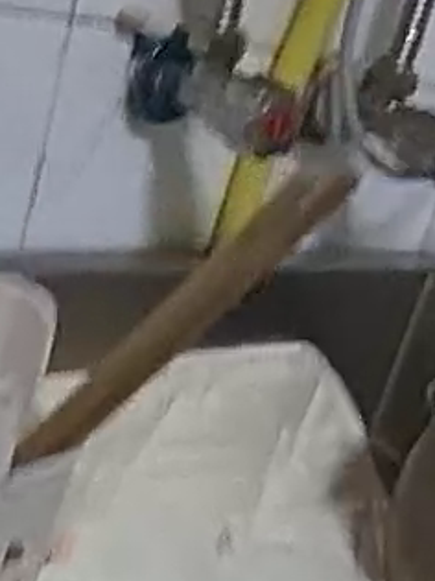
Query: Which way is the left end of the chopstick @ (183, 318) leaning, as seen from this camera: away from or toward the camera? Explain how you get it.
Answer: Ends: left (21, 468); right (344, 168)
Axis, right to left (right, down, forward): (-0.70, 0.65, 0.30)
Result: away
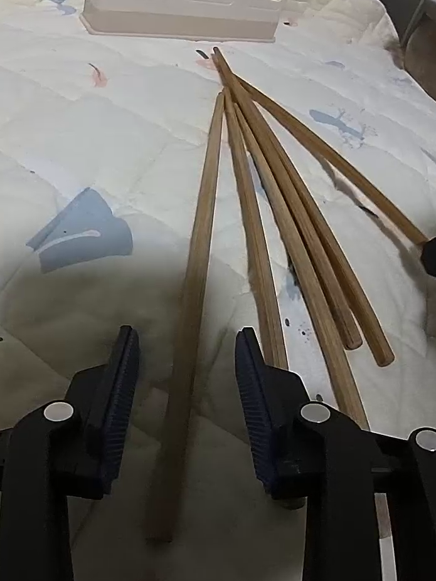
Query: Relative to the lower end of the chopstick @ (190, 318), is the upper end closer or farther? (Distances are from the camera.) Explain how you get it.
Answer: Ends: upper (219, 91); lower (158, 541)
Axis, lower to upper (right, down, forward): (0.07, -0.82, 0.56)
Result: farther
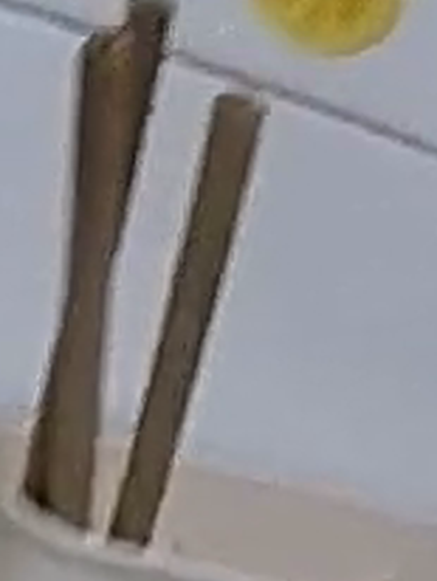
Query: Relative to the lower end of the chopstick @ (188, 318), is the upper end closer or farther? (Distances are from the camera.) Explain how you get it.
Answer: Ends: upper (243, 90); lower (128, 546)
Axis, lower to upper (right, down, forward): (0.22, -0.78, -0.59)
Result: closer
